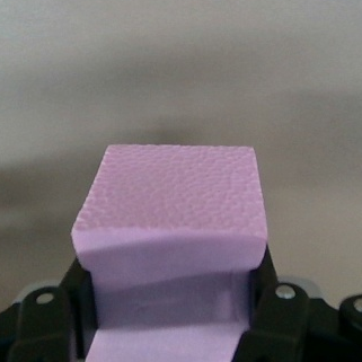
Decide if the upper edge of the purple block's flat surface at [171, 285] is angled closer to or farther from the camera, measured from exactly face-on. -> closer
